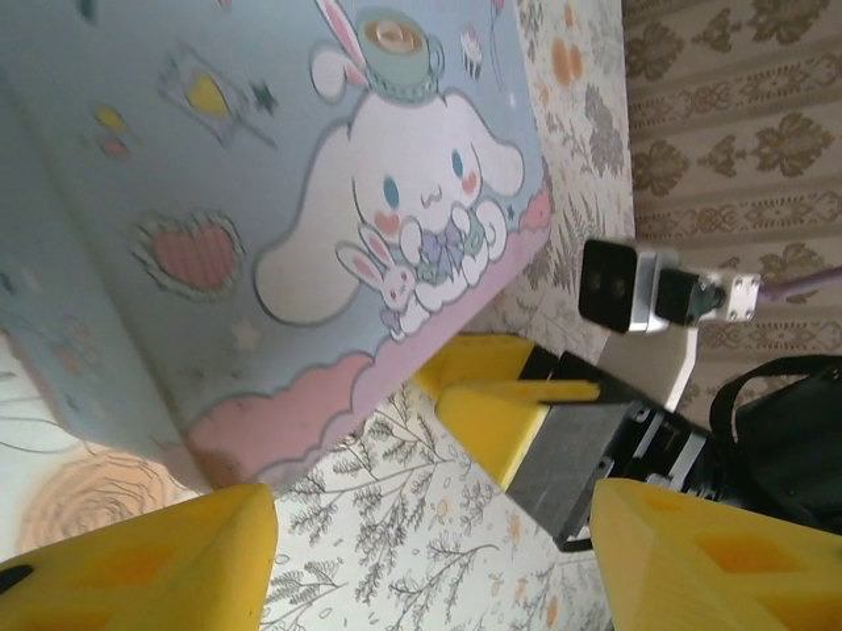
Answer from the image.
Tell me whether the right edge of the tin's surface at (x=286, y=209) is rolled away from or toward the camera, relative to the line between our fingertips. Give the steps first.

Normal (right, down, forward): (0.80, -0.01, -0.60)
Line between the fingertips: (1.00, -0.02, -0.02)
Result: Away from the camera.

